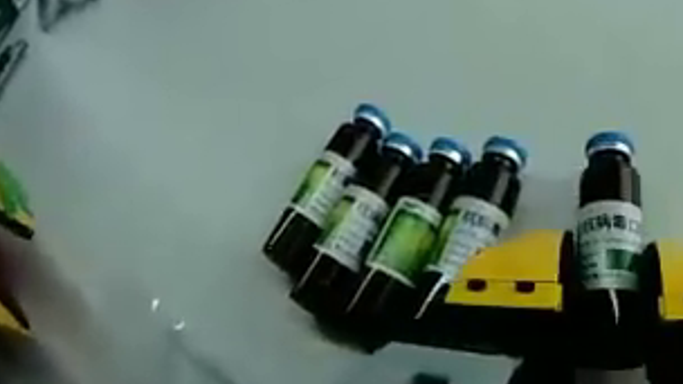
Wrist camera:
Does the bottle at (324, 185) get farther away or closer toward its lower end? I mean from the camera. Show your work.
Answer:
Ends: lower (276, 263); upper (377, 109)
Axis, upper to lower (right, down, forward): [-0.54, 0.79, -0.31]
Result: closer
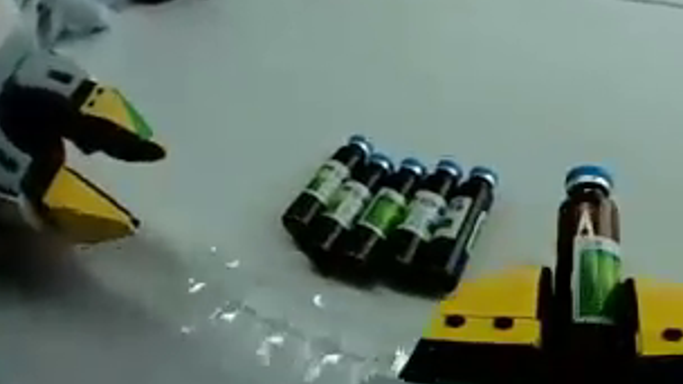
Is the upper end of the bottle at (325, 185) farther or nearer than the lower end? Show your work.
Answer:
Ends: upper (365, 138); lower (286, 233)
Axis, lower to upper (right, down, forward): [0.55, -0.67, 0.49]
Result: farther
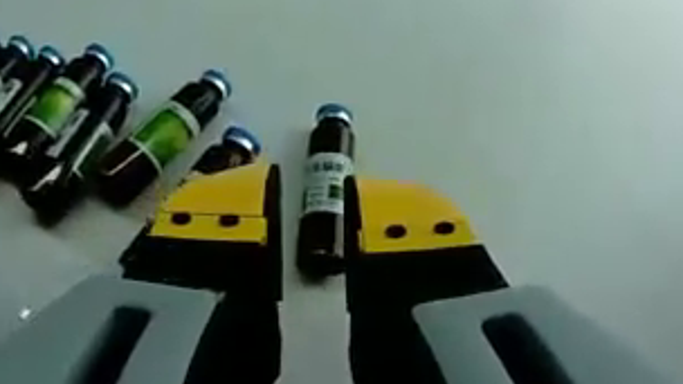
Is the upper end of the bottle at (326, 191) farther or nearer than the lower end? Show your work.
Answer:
Ends: upper (335, 104); lower (317, 278)
Axis, lower to upper (right, down, forward): [0.07, -0.88, 0.47]
Result: farther
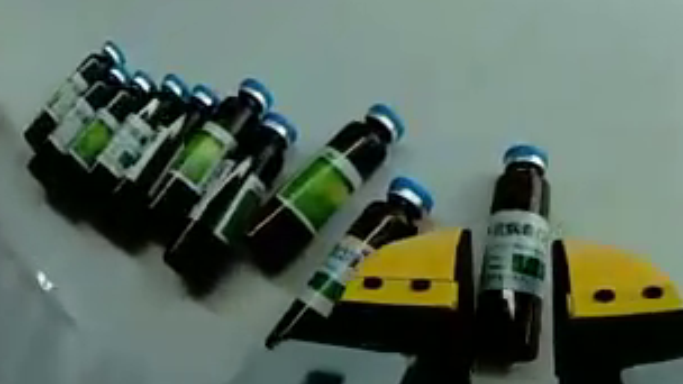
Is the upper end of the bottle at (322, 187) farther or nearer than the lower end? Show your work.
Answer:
Ends: upper (394, 113); lower (253, 260)
Axis, lower to upper (right, down, forward): [0.66, -0.70, 0.26]
Result: farther
